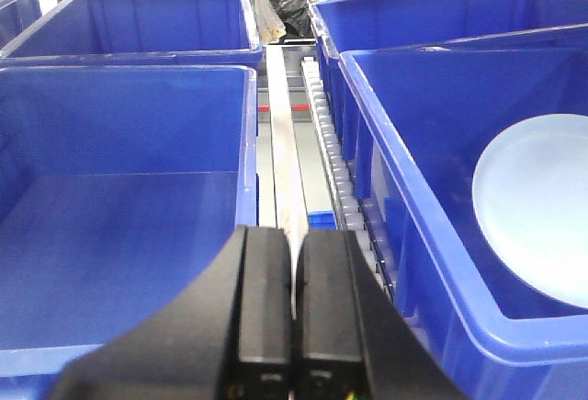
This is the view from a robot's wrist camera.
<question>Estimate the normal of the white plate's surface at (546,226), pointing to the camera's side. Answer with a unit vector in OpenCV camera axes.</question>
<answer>x=-0.16, y=-0.42, z=-0.89</answer>
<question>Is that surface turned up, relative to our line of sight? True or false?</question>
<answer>True</answer>
